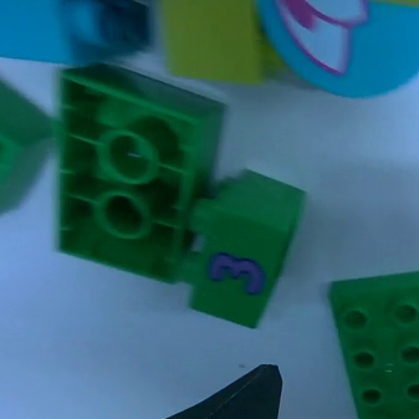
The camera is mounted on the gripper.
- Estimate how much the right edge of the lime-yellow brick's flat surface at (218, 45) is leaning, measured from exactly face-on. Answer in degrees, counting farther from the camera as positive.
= -18
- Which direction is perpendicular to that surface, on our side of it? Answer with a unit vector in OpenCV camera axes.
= x=-0.32, y=0.39, z=-0.87
